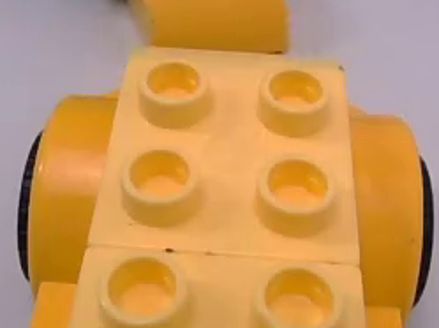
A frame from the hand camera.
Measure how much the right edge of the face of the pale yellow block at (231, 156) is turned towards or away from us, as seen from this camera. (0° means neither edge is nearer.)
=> 8° away from us
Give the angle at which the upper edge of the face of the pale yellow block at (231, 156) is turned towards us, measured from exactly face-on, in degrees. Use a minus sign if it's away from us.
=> -40
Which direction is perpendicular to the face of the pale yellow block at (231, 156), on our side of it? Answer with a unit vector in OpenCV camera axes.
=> [0.09, -0.64, -0.77]
